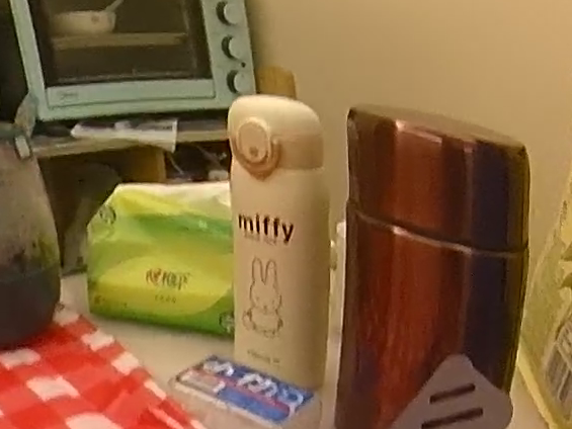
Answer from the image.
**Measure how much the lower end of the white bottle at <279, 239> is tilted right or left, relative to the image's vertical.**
3° right

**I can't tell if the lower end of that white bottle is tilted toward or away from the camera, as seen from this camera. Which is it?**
away

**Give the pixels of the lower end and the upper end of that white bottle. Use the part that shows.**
<280, 384> and <266, 95>

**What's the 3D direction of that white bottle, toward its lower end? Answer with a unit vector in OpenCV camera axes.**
x=-0.01, y=0.97, z=0.25

